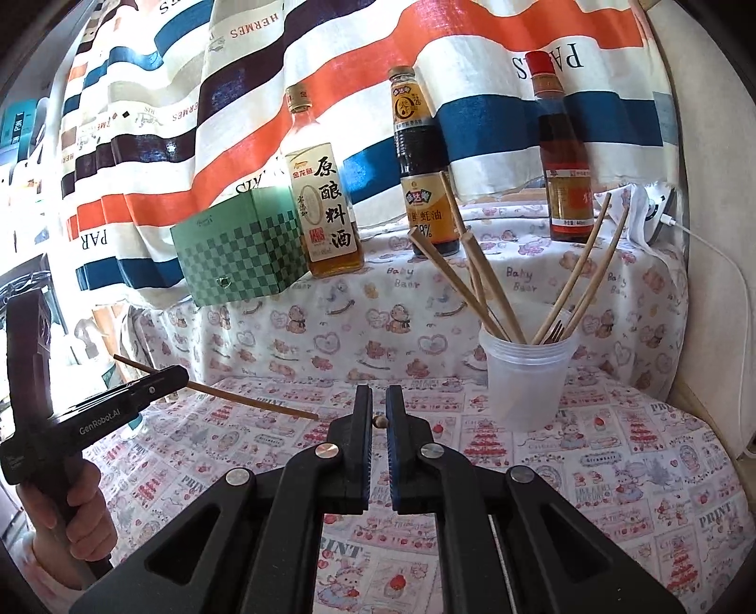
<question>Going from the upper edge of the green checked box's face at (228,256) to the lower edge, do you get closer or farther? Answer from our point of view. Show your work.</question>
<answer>Normal (right, down, forward): (-0.22, 0.44, -0.87)
Result: farther</answer>
